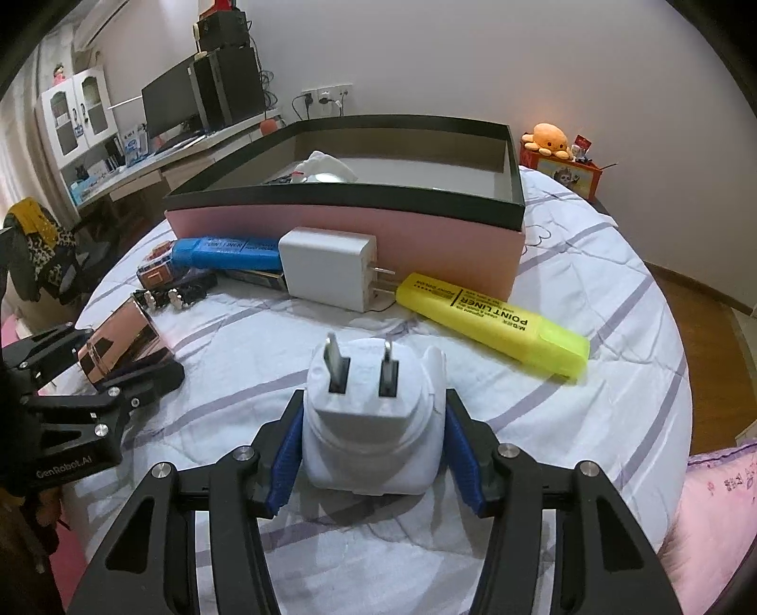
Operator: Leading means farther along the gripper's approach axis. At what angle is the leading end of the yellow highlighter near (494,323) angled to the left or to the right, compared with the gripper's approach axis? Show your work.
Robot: Ends: left (398,285); right (586,364)
Axis, right to left (right, down, forward): x=-0.81, y=-0.35, z=0.47
Fingers: x=-0.02, y=-0.20, z=0.98
Result: Left by 56 degrees
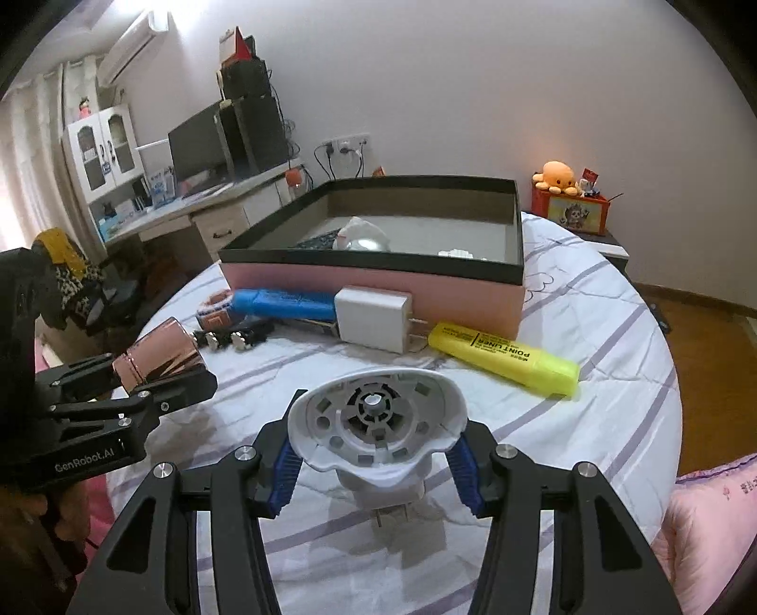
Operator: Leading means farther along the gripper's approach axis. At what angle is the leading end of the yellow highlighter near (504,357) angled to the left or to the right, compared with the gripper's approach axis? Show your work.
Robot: Ends: left (430,331); right (577,384)
Axis, right to left (right, down, forward): x=-0.78, y=-0.26, z=0.57
Fingers: x=-0.02, y=-0.20, z=0.98
Result: Left by 51 degrees
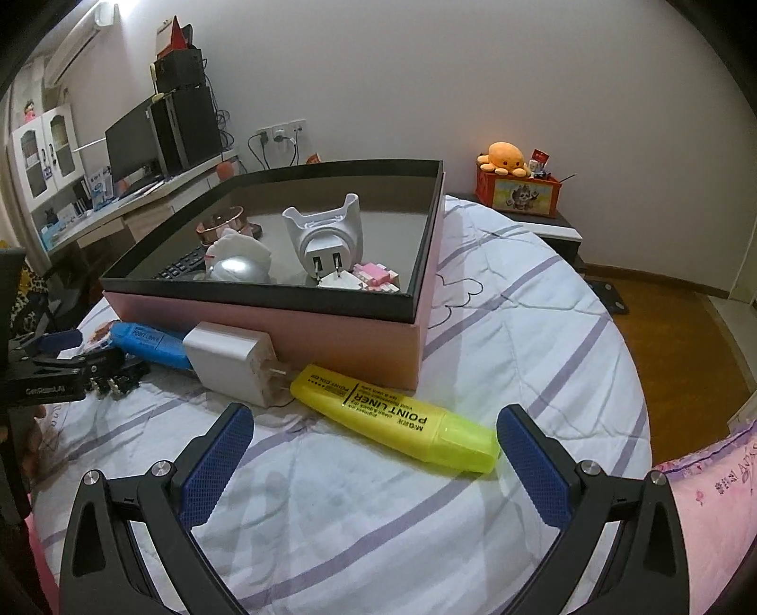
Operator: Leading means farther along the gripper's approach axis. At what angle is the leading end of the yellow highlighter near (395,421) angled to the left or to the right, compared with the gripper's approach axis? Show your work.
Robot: Ends: left (295,376); right (498,459)
Axis, right to left (right, down, forward): x=-0.87, y=-0.24, z=0.43
Fingers: x=-0.02, y=-0.20, z=0.98
Result: Left by 61 degrees
